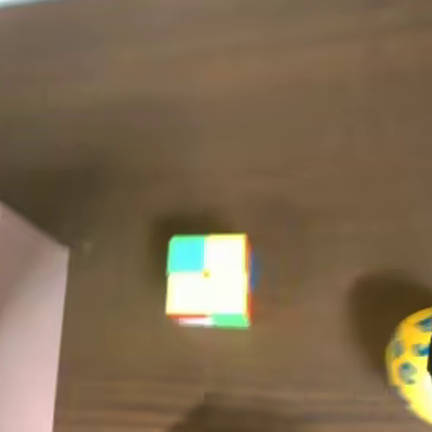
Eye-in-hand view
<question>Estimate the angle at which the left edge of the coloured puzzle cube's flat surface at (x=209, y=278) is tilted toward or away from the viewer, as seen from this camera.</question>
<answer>away by 10°</answer>
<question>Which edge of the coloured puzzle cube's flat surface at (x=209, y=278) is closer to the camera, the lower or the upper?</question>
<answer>lower</answer>
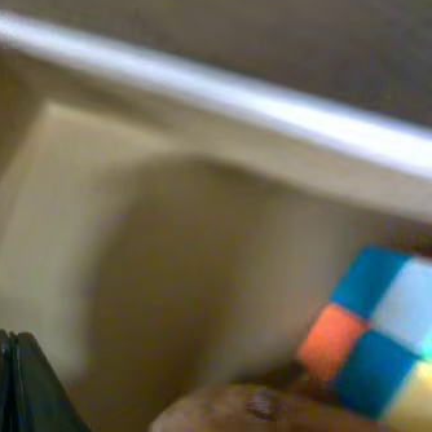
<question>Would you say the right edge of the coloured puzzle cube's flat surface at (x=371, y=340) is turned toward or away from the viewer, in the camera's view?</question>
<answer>toward</answer>
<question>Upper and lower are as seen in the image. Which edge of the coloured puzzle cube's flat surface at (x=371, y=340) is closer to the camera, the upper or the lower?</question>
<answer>lower</answer>
